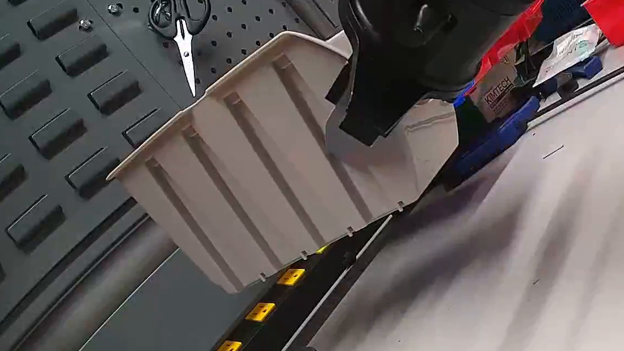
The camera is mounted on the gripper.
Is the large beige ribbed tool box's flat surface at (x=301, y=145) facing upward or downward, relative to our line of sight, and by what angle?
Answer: Downward by 24°
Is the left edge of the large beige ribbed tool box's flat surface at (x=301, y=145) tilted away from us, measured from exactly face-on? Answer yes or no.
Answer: Yes
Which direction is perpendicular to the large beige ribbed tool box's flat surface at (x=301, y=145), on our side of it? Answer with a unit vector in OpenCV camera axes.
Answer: x=-0.38, y=0.42, z=-0.83
